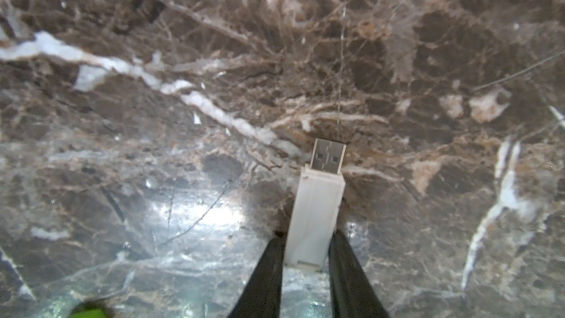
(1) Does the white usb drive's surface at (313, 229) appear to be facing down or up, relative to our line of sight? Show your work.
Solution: Normal (right, down, forward): (-0.15, 0.32, -0.94)
Result: Down
